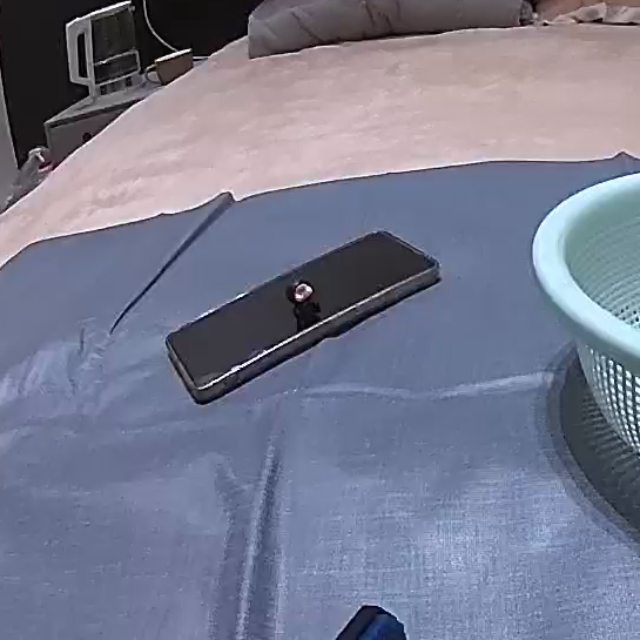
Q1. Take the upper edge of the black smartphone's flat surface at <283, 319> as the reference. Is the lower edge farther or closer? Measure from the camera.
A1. Closer.

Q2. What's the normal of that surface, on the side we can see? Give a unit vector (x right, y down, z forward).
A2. (-0.23, -0.82, -0.52)

